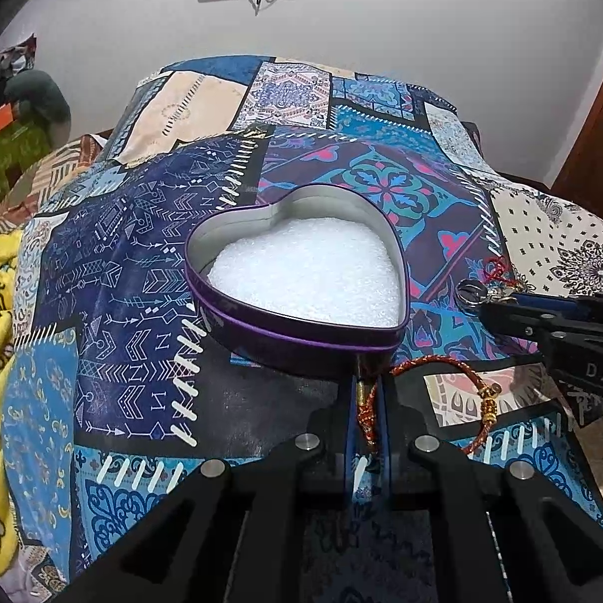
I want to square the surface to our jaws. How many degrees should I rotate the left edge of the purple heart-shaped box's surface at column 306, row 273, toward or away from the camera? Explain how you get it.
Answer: Normal (right, down, forward): x=-0.06, y=-0.64, z=-0.77
Line between the fingertips: x=0.98, y=0.00, z=-0.20
Result: turn it away from the camera by 5 degrees
